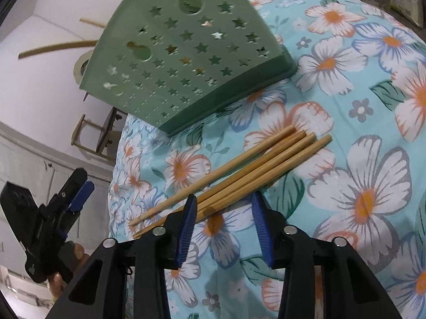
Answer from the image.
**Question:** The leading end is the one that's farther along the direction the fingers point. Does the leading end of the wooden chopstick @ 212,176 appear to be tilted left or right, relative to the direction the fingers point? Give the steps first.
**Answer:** Ends: left 129,224; right 294,126
Axis, right to left (right, down, forward): x=-0.74, y=0.49, z=0.47
Fingers: x=0.05, y=-0.27, z=0.96
Result: left

